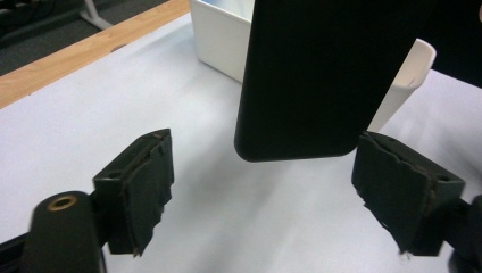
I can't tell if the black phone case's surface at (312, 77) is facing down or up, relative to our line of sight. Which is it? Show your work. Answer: Normal (right, down, forward): (0.19, 0.60, -0.77)
Result: down
